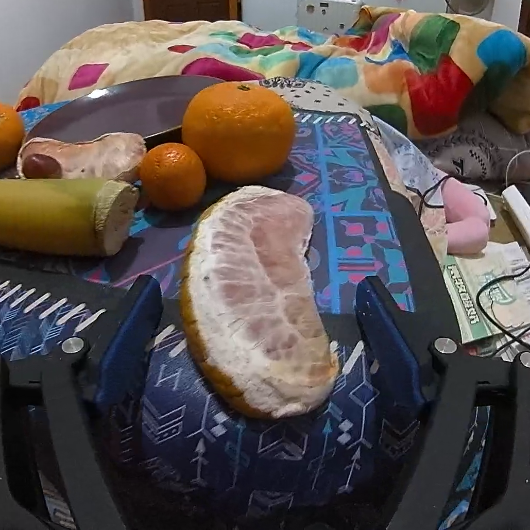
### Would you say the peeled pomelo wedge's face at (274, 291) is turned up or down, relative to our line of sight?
up

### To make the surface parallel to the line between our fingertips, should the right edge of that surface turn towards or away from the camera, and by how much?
turn it 19 degrees towards the camera

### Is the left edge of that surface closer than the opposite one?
yes

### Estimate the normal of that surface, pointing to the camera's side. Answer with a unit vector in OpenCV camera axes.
(0.35, -0.62, -0.70)

